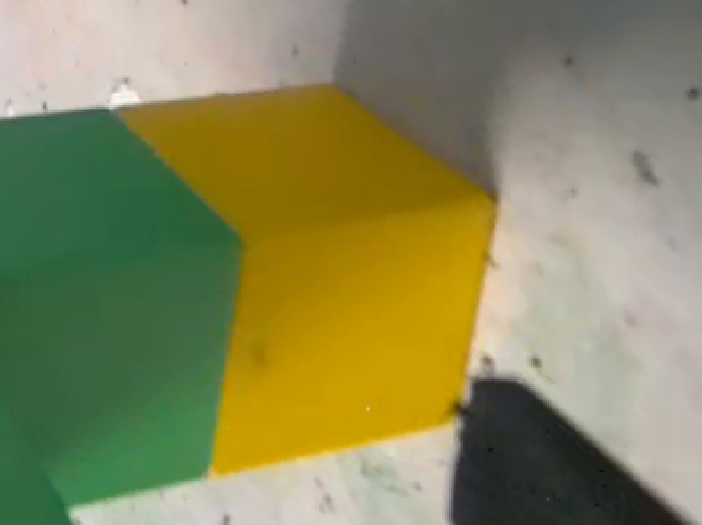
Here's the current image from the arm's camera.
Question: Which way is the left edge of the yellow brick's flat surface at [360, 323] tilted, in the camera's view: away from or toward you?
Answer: toward

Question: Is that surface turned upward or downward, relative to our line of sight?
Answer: down

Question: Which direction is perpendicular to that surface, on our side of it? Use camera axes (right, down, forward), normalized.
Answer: x=0.58, y=0.52, z=-0.63

